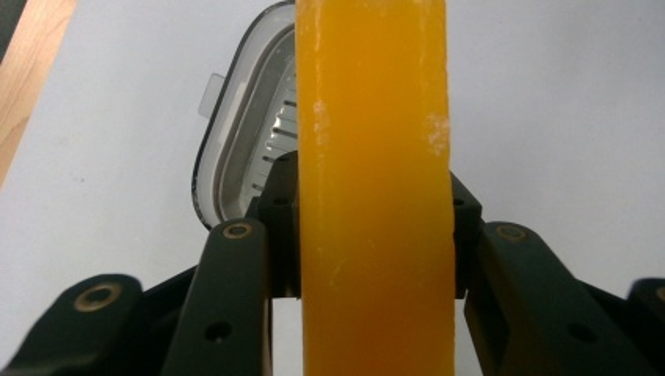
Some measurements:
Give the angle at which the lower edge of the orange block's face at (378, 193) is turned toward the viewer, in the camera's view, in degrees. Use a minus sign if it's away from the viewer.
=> 0
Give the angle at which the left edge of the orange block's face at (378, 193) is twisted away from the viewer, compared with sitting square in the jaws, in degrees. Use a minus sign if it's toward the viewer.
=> 0
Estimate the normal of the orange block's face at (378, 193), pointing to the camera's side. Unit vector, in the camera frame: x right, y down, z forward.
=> x=0.00, y=-0.01, z=-1.00
